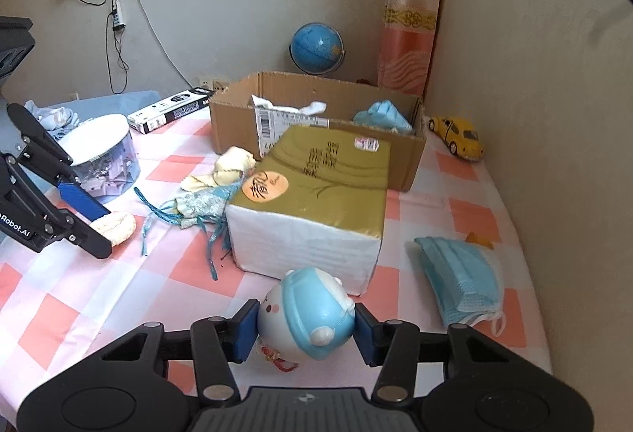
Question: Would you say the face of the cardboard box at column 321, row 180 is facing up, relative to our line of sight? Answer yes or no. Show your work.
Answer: Normal (right, down, forward): x=0.07, y=-0.74, z=-0.67
Result: Yes.

